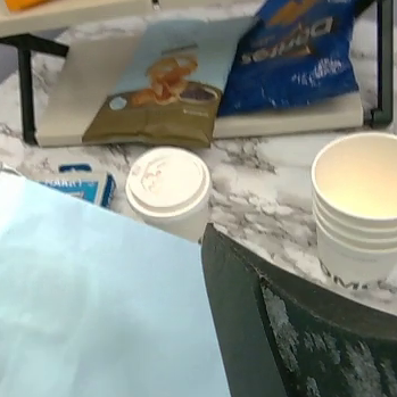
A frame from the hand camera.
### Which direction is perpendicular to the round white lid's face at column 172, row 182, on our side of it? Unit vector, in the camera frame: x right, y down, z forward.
x=-0.12, y=-0.58, z=-0.80

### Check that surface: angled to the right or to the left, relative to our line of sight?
Left

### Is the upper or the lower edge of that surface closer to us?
Lower

